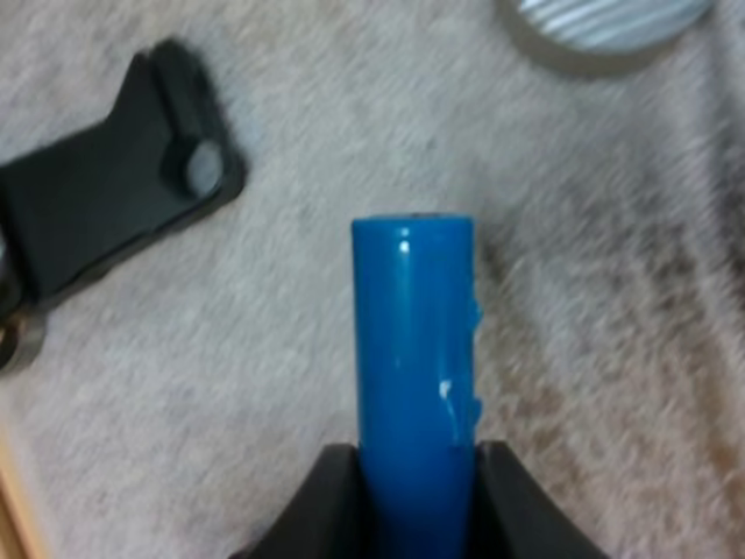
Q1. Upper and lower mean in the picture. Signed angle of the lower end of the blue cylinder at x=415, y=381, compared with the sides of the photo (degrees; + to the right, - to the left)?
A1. 1

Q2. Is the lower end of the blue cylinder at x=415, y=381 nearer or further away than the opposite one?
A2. further away

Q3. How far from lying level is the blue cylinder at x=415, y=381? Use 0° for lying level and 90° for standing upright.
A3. 7 deg

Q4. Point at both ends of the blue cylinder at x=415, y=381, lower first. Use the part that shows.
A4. x=417, y=558 and x=414, y=216

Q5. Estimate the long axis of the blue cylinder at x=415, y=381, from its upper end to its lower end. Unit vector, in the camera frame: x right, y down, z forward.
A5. [0.02, 0.98, 0.19]

